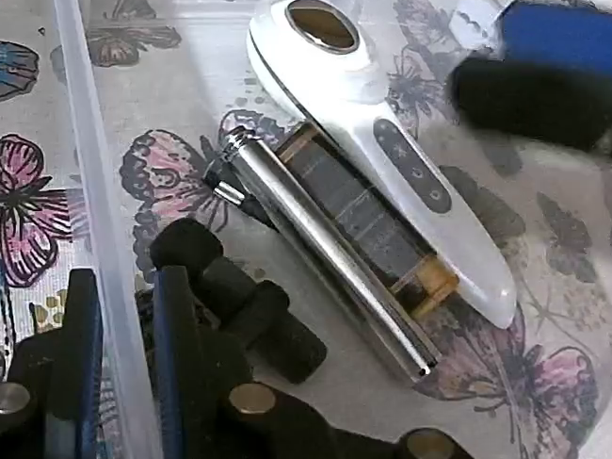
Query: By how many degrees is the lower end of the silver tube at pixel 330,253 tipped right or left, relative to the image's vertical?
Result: Right by 39 degrees.
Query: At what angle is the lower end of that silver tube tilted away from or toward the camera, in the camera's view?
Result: Toward the camera by 7 degrees.
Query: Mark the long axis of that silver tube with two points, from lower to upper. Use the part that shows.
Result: 426,375 and 229,132
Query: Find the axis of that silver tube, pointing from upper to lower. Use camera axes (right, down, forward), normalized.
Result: x=0.63, y=0.76, z=-0.17
